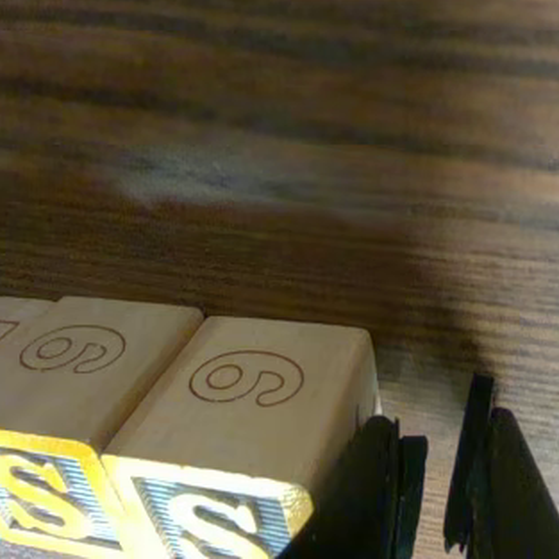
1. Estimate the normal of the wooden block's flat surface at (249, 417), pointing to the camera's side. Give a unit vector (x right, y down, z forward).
(-0.16, -0.80, -0.58)
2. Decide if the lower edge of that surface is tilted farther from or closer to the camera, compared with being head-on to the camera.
closer to the camera
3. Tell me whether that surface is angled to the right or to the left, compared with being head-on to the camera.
to the left
